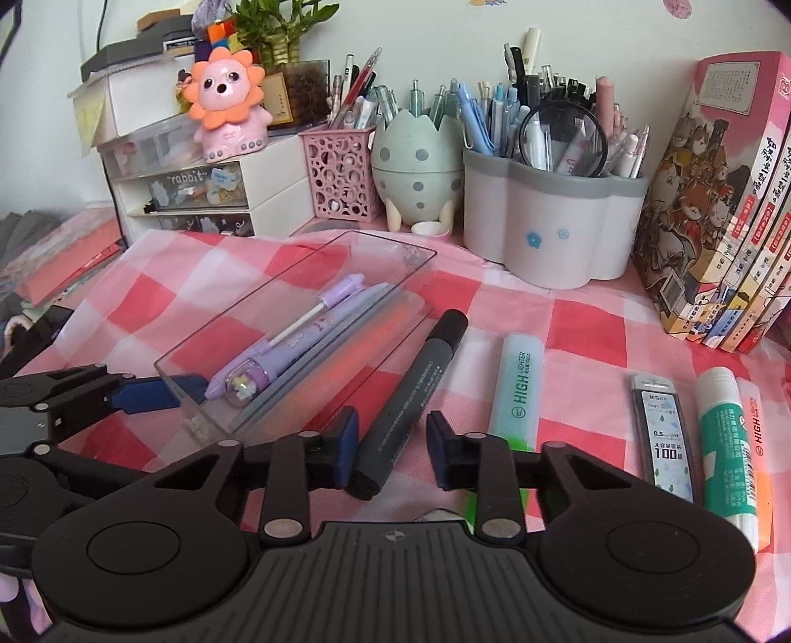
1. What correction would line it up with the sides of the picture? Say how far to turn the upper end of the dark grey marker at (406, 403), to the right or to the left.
turn it left by 29°
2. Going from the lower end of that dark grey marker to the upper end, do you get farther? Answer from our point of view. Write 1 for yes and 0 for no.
1
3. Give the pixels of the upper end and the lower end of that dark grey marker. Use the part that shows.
(458, 310) and (353, 496)
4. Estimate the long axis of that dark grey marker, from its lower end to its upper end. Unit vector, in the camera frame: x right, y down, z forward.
x=0.42, y=-0.58, z=0.70
